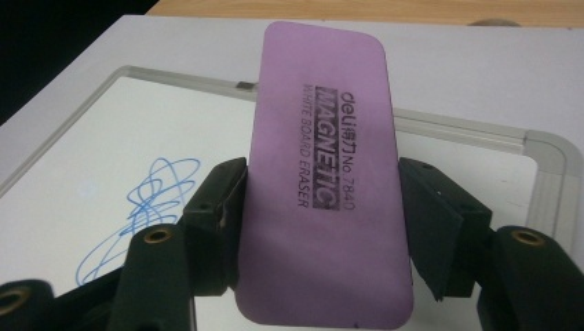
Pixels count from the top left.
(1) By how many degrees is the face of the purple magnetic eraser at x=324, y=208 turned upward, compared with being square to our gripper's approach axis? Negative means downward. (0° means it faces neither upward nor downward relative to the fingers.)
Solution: 37
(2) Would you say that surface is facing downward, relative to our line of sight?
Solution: no
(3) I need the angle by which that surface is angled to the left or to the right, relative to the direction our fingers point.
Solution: to the left by 2 deg
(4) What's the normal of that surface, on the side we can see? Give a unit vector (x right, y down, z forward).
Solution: (-0.02, -0.33, -0.94)
